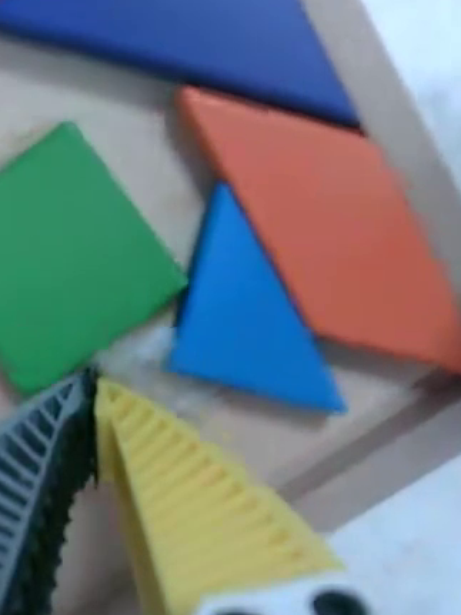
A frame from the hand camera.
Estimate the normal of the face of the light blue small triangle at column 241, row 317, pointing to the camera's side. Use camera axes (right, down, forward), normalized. x=0.21, y=0.16, z=-0.96
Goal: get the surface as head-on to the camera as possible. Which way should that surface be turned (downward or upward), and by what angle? Turn it 10 degrees up.
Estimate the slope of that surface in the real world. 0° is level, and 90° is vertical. 3 degrees.
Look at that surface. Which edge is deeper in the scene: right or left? Right.
